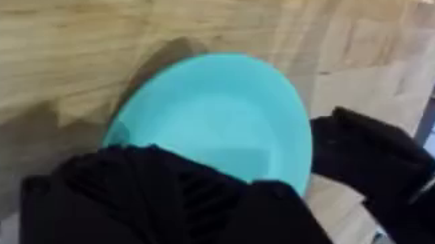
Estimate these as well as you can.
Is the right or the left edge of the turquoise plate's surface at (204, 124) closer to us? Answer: left
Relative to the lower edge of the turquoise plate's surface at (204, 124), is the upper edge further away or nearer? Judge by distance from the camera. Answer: nearer
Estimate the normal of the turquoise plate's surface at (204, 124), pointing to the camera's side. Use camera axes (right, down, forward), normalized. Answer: x=0.62, y=0.28, z=-0.74
